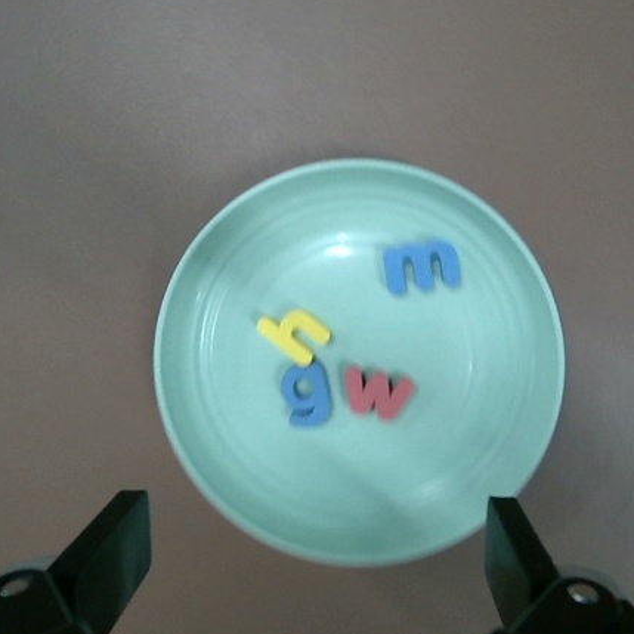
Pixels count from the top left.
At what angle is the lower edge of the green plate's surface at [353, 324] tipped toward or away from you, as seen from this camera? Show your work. Normal (right, down, forward): [-0.11, 0.12, -0.99]
Result: 8° away
